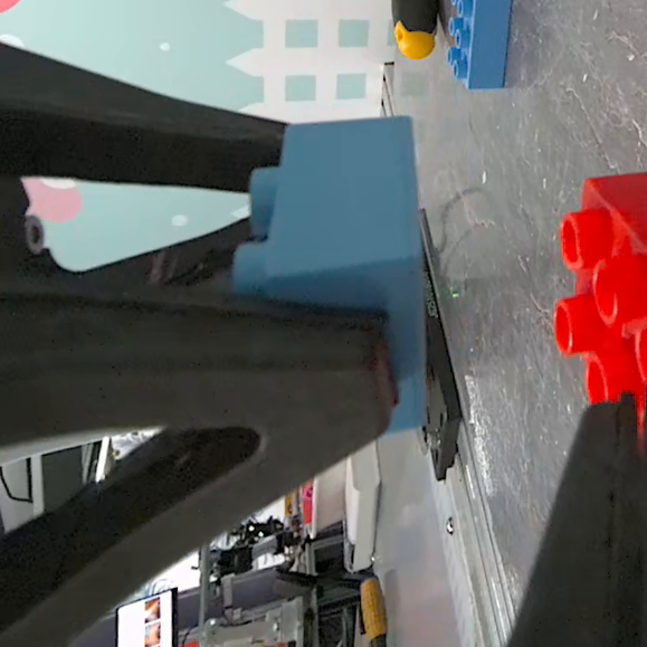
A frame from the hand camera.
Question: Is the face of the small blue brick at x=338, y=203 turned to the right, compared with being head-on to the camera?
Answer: no

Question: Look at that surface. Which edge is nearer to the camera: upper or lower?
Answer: the lower edge

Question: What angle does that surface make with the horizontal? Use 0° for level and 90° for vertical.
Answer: 82°

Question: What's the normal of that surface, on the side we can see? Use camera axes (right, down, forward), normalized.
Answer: (-0.16, -0.65, -0.74)

